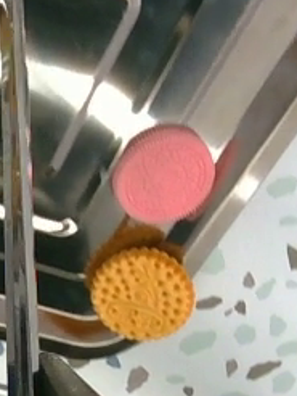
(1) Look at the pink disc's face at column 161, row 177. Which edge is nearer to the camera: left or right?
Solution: the left edge
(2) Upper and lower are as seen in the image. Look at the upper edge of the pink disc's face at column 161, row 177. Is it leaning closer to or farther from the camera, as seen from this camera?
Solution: closer to the camera
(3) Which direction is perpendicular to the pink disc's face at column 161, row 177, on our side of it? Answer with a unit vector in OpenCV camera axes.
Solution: [0.26, 0.47, -0.84]
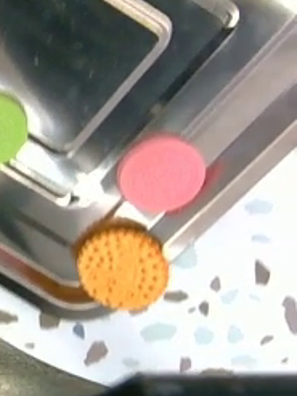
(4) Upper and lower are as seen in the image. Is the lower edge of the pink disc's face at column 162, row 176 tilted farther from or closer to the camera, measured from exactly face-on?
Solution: farther from the camera
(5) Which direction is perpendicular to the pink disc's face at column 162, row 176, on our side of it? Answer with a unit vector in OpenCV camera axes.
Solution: [0.26, 0.39, -0.88]
